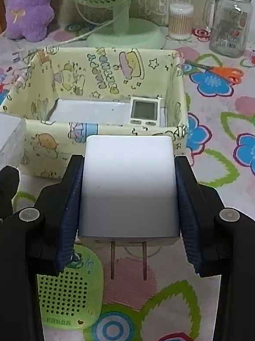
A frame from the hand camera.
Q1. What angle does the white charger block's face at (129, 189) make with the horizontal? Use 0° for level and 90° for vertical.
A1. 13 degrees

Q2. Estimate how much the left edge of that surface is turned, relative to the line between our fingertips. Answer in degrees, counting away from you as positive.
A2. 1

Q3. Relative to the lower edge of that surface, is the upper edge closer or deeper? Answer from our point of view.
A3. deeper

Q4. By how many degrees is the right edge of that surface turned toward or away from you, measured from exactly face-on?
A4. 1 degree toward me

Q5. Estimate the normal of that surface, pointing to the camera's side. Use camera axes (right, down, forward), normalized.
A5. x=-0.02, y=-0.40, z=-0.92

